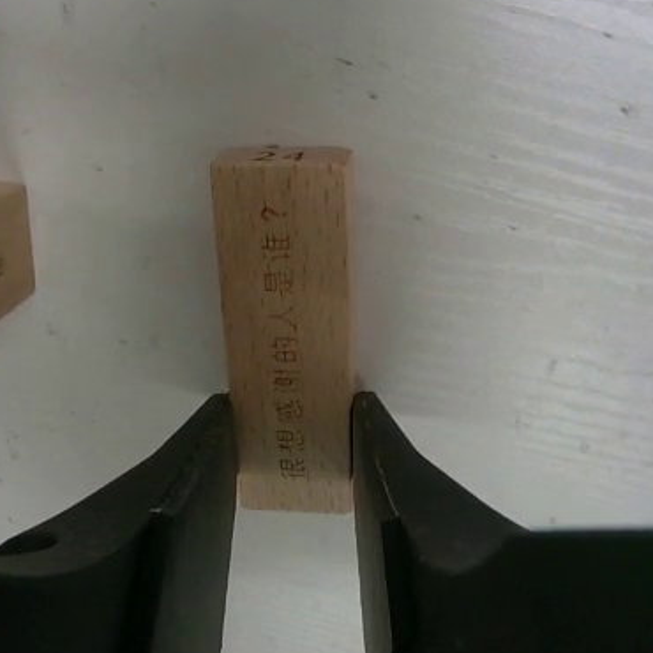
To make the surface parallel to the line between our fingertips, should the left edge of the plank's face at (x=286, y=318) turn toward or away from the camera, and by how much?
Turn it 3 deg toward the camera.
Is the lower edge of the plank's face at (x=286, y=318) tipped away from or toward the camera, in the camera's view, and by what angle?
23 deg away.
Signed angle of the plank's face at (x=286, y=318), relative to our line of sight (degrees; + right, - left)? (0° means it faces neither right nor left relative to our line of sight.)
-6
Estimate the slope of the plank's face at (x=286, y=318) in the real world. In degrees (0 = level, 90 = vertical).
4 deg.
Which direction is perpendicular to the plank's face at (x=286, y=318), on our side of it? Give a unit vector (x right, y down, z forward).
x=-0.05, y=0.40, z=-0.92
